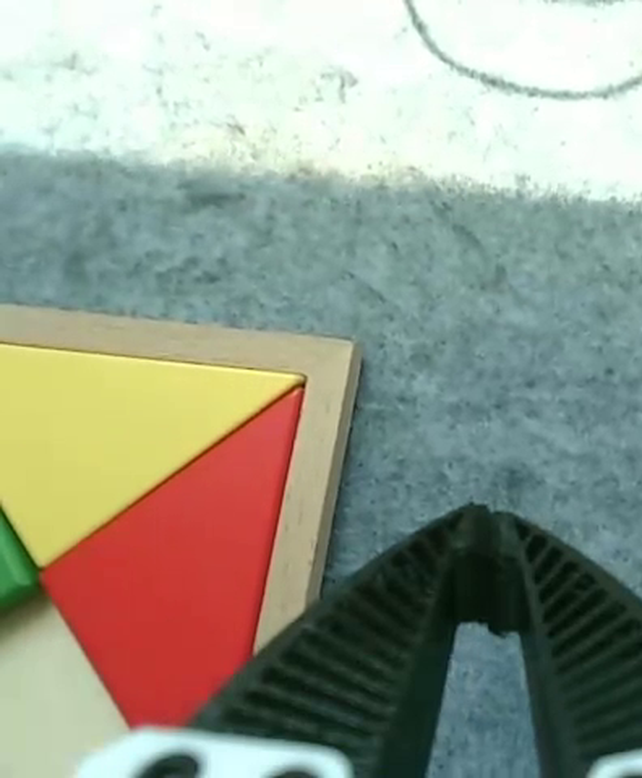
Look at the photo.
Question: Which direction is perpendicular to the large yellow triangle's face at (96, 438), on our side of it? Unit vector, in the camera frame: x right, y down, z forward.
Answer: (-0.30, -0.26, -0.92)

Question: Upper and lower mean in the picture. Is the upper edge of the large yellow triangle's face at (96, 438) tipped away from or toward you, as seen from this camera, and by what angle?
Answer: 14° away

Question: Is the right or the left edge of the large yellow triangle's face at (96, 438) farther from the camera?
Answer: left

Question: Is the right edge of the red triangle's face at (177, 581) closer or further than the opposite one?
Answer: closer

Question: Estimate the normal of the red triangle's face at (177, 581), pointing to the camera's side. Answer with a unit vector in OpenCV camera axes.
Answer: (-0.27, -0.23, -0.93)

